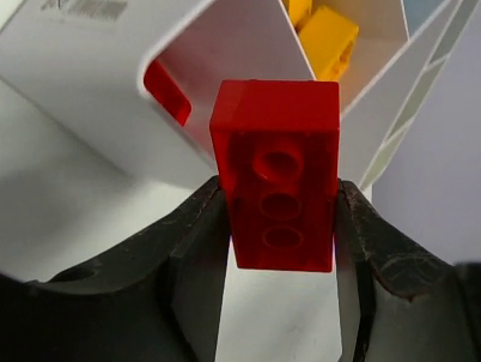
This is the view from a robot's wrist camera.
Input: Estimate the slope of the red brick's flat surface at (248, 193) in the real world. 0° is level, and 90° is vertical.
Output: 70 degrees
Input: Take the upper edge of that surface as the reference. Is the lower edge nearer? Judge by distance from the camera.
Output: No
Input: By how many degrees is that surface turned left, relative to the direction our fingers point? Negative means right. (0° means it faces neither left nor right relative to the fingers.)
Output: 4
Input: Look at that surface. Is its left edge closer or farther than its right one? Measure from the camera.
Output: Farther
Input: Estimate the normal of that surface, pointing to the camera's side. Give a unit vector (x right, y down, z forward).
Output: (-0.16, 0.72, -0.67)
